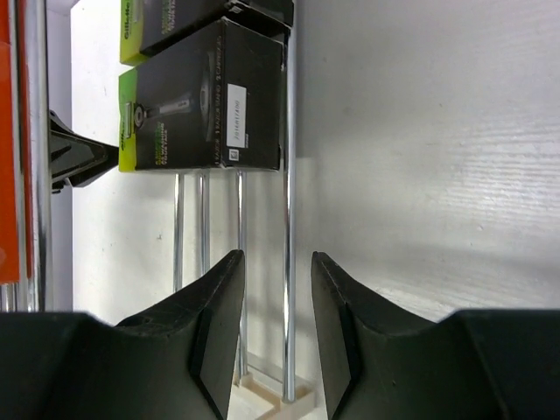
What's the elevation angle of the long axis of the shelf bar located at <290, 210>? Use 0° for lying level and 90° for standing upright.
0°
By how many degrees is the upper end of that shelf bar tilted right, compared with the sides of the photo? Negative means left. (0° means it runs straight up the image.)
0
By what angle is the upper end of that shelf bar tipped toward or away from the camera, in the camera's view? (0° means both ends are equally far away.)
4° toward
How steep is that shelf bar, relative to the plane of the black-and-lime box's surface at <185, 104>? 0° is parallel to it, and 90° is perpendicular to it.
0°
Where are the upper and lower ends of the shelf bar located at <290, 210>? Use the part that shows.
<291, 17> and <288, 402>
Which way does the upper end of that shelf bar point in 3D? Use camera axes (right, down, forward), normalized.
x=0.01, y=-1.00, z=-0.06
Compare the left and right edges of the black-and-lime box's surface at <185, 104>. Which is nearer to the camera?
right
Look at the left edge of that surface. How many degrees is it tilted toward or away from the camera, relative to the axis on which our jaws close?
45° away
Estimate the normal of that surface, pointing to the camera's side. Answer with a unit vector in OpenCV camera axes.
x=-0.70, y=0.04, z=-0.71
